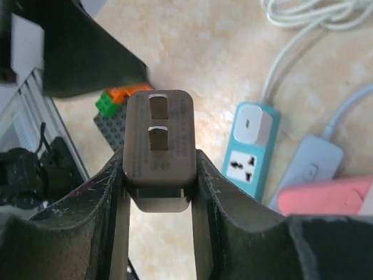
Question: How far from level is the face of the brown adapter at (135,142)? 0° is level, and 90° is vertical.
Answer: 36°

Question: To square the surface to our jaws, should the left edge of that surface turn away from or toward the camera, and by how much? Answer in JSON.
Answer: {"turn": "toward", "degrees": 1}

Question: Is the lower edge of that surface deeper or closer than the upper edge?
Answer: Closer

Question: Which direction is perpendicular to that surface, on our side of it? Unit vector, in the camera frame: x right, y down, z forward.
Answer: (0.03, -0.43, -0.90)

